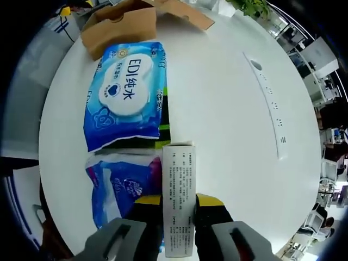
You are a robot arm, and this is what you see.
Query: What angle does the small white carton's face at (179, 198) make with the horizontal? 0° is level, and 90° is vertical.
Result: 9 deg
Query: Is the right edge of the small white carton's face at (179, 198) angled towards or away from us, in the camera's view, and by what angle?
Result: 4 deg away
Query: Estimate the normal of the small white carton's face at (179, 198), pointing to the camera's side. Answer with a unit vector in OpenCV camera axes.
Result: x=0.02, y=-0.36, z=-0.93
